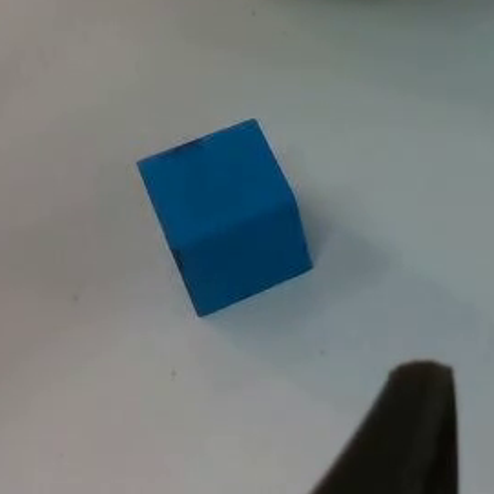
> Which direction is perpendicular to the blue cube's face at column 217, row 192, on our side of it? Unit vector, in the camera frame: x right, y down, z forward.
(-0.18, -0.59, -0.78)
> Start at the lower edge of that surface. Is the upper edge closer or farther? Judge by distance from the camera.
farther
